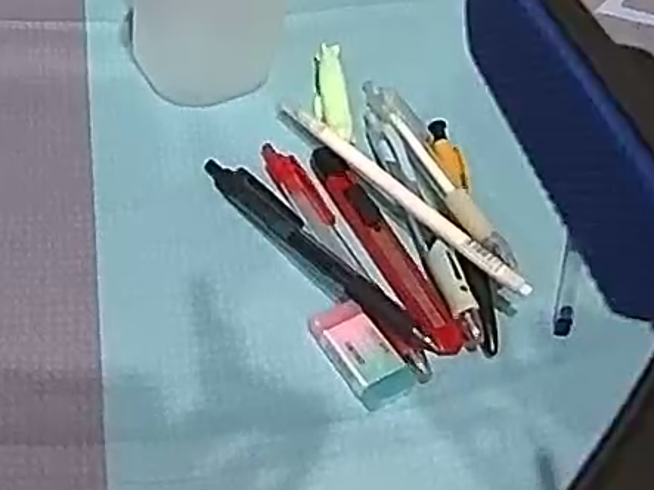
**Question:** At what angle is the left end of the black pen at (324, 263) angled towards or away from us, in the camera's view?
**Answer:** Away from us by 22°.

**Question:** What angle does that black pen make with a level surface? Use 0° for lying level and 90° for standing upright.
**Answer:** 4°.

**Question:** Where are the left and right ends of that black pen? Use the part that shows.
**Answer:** (211, 157) and (439, 362)

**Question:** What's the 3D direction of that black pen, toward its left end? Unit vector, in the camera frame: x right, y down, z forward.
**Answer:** x=-0.67, y=-0.64, z=0.37

